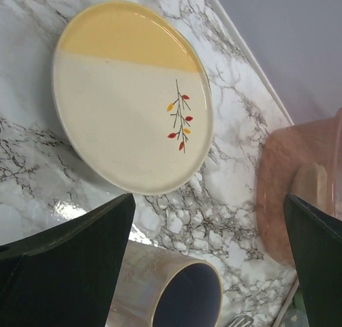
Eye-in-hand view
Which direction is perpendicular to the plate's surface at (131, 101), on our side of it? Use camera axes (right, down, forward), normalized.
x=0.65, y=-0.03, z=-0.76
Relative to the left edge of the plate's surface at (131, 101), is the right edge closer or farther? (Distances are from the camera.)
farther
